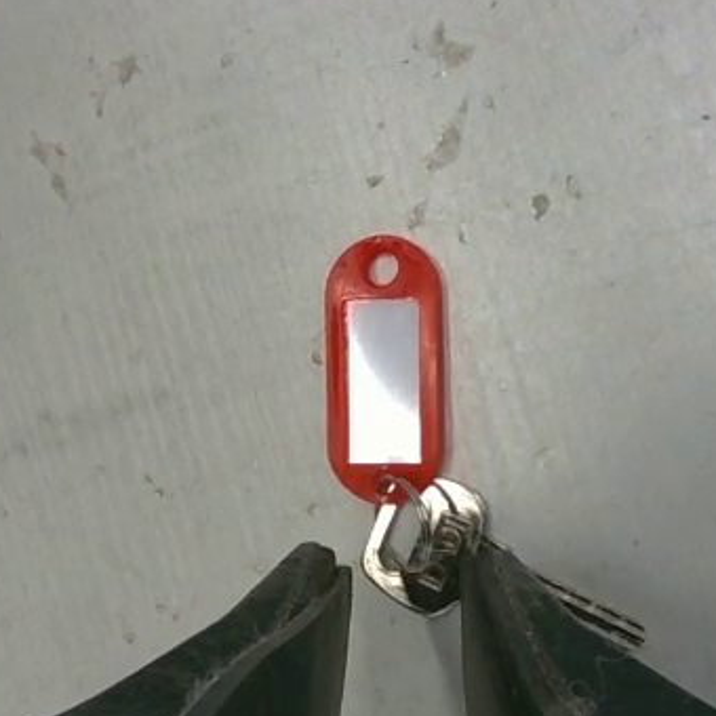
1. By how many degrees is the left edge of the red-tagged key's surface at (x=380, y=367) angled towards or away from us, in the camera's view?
away from us by 18°
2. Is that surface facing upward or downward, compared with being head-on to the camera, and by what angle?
upward by 3°
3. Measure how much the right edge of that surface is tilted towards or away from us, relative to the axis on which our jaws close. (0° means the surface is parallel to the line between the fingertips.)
towards us by 16°
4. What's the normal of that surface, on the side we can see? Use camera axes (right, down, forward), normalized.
[-0.33, -0.07, -0.94]
